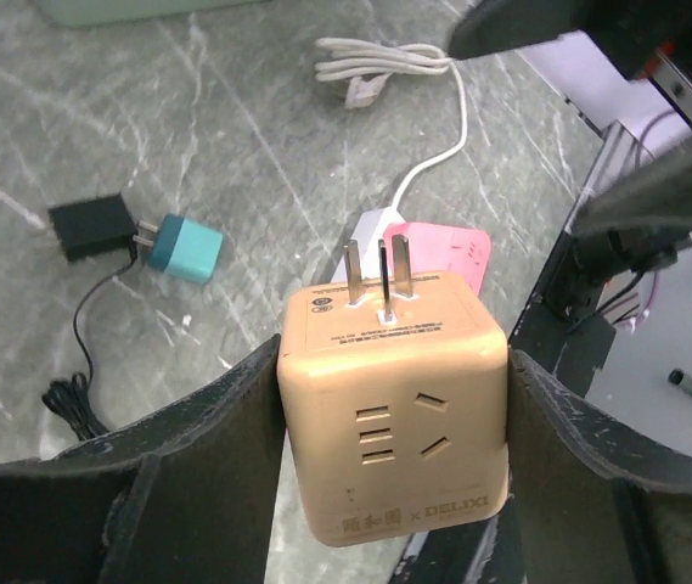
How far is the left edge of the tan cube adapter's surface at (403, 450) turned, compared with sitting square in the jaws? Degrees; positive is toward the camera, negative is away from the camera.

10

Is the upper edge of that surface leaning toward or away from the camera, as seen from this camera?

Toward

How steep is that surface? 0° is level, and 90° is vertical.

45 deg

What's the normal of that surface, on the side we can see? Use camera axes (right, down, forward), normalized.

(0.03, 0.36, -0.93)

